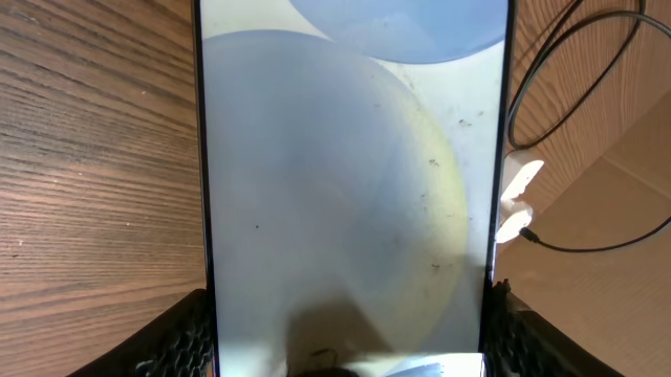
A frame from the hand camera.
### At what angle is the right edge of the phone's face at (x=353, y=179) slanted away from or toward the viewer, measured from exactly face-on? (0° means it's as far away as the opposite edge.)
away by 5 deg

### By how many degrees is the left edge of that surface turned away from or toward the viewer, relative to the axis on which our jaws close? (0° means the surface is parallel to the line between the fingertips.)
toward by 2 deg

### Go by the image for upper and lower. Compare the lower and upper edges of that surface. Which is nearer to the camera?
upper

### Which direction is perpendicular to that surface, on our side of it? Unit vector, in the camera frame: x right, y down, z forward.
(0.03, 0.24, -0.97)

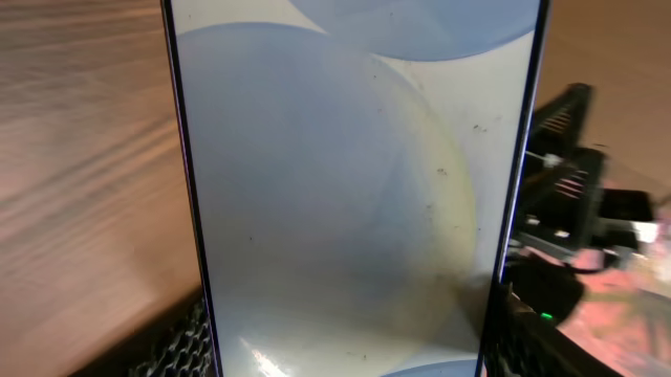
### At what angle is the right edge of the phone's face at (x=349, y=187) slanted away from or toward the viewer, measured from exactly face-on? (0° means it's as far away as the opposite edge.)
away by 4 deg

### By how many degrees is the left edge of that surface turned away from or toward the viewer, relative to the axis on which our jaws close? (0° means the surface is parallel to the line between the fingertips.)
toward by 2 deg

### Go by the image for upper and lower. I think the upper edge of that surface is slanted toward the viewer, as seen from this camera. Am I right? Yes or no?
yes

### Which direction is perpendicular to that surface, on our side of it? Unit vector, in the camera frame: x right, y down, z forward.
(0.03, 0.34, -0.94)

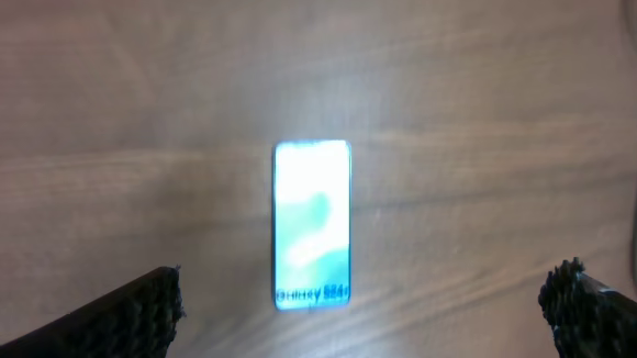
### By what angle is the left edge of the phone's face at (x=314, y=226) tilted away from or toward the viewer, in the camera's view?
toward by 7 deg

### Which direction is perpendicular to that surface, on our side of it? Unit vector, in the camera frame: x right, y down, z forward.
(0.13, 0.02, -0.99)

